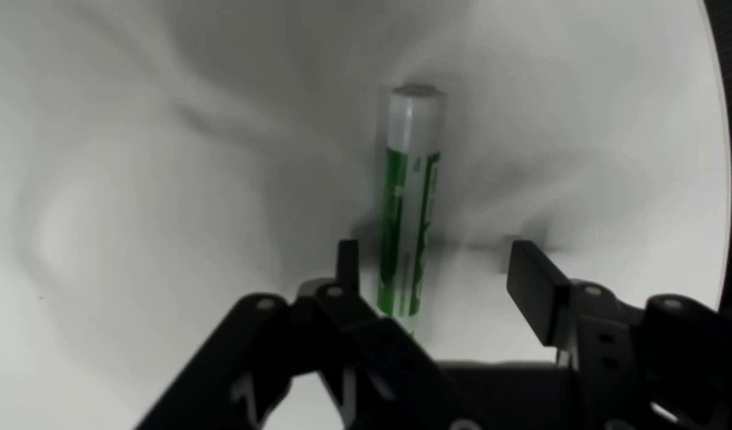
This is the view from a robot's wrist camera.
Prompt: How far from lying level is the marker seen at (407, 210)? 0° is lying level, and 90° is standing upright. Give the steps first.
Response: Ends: upper (418, 85); lower (396, 333)
Axis, lower to upper (right, down, forward): (0.04, -0.90, -0.44)
Up: (0.07, 0.44, -0.90)
Result: 0°

